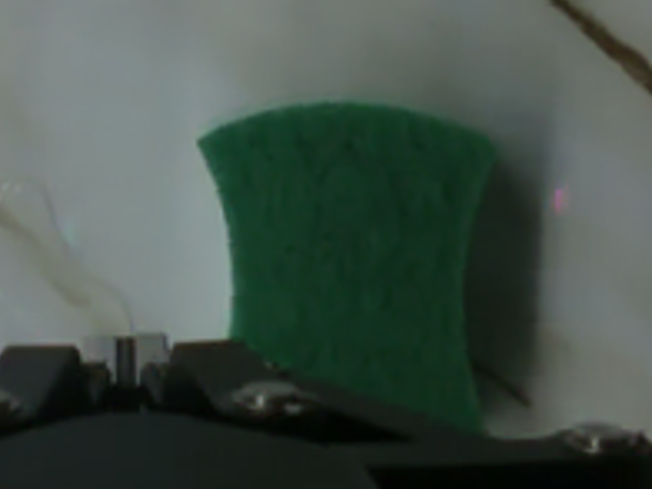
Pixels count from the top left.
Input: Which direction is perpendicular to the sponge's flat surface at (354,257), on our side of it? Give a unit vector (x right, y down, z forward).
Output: [0.10, 0.14, -0.99]
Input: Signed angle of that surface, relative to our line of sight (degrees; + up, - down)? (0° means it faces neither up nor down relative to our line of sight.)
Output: -8
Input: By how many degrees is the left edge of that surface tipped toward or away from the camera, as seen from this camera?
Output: 7° toward the camera.
